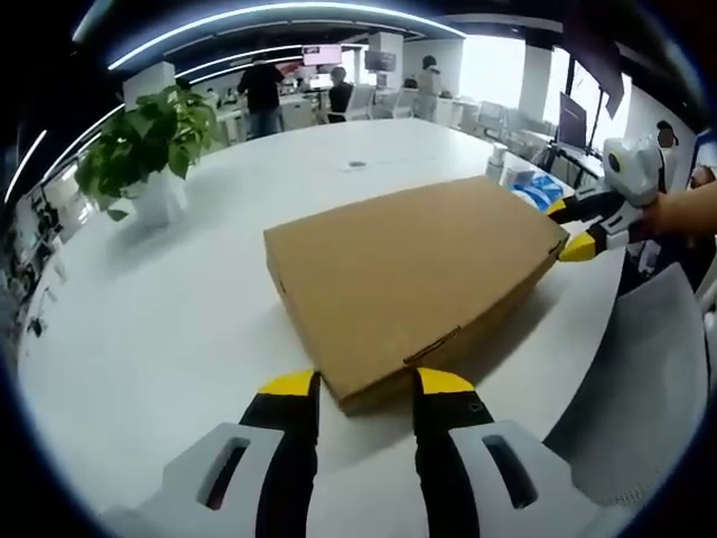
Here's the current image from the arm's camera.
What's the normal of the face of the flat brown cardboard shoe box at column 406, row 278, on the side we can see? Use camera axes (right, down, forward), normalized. x=0.00, y=-0.68, z=-0.73
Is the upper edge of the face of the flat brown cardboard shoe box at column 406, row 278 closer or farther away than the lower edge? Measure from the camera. farther away
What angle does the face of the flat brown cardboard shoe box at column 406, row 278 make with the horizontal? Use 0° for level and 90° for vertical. 2 degrees
